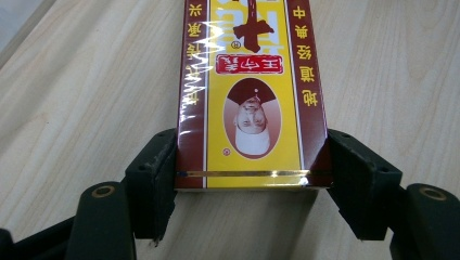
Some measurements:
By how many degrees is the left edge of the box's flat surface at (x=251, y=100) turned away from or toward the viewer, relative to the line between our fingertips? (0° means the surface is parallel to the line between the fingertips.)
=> toward by 1 degree
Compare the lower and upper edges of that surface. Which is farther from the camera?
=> upper
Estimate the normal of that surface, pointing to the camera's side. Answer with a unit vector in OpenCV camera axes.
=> (0.02, -0.30, -0.95)
